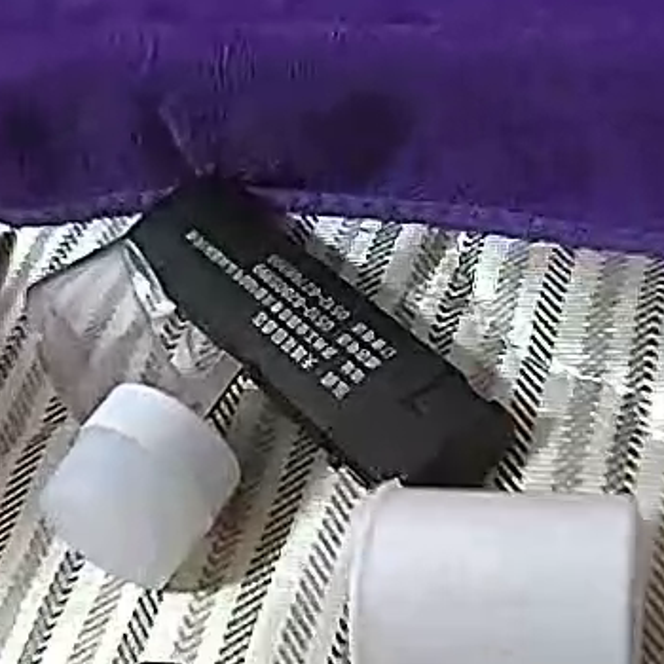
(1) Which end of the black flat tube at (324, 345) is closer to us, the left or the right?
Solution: The right end.
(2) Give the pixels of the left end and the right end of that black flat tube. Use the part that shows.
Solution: (155, 198) and (496, 491)
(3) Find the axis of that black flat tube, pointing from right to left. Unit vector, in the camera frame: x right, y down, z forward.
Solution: [-0.59, -0.49, 0.64]
